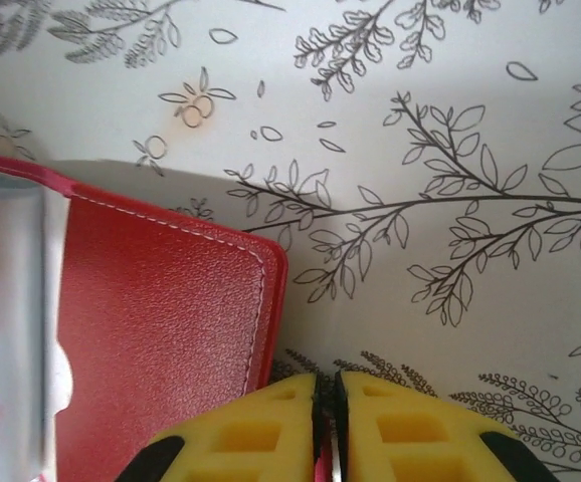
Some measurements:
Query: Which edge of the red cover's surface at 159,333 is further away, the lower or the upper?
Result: Lower
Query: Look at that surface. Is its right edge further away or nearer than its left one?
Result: Nearer
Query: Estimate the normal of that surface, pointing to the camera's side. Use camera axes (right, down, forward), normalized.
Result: [-0.40, 0.17, -0.90]
